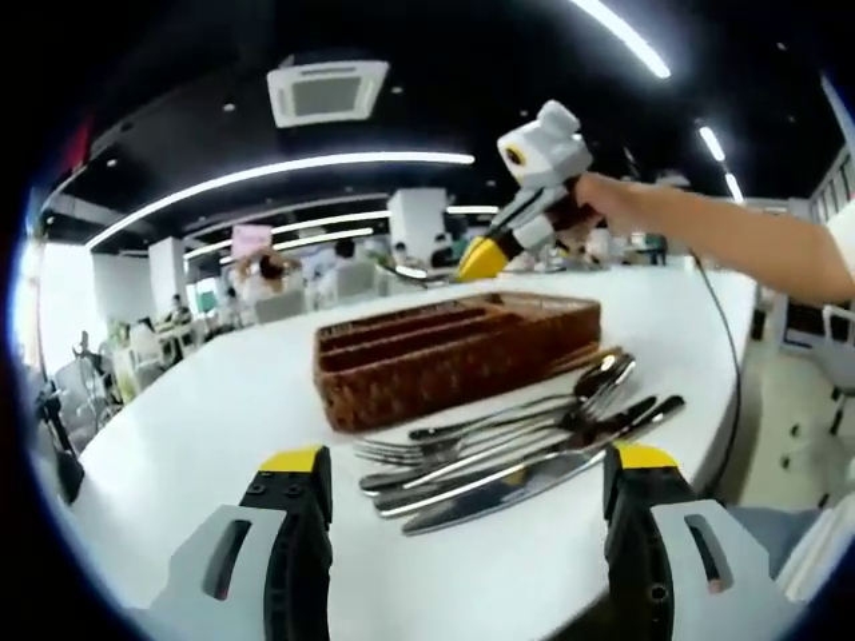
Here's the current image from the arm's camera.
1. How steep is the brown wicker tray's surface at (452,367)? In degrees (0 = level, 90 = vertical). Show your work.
Normal (right, down, forward): (0.35, 0.03, -0.94)
Up: (-0.14, -0.97, -0.20)
Result: 84 degrees
